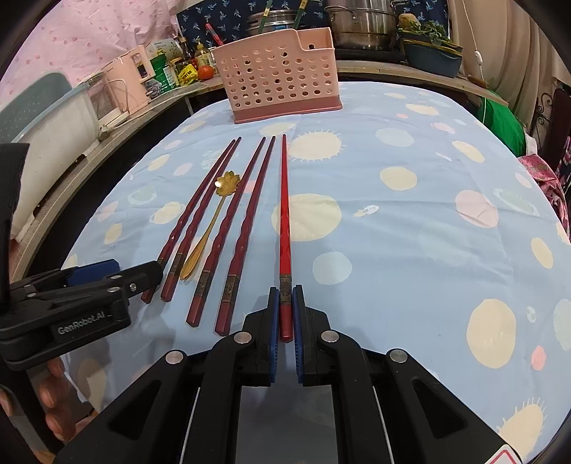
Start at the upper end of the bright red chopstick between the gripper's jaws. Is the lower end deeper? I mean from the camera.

no

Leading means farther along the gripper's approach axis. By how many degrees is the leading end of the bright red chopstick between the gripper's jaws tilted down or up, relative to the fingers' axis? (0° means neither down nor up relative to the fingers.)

up by 35 degrees

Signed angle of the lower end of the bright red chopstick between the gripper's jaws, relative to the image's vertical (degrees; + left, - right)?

-1

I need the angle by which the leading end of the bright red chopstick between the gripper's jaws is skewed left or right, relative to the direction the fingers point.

left by 1 degree

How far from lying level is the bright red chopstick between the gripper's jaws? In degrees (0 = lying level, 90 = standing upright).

2 degrees

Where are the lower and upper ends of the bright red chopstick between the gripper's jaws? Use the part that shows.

(x=286, y=342) and (x=284, y=134)

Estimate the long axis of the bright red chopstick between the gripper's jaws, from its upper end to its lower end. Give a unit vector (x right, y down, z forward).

(0.01, 0.74, -0.67)

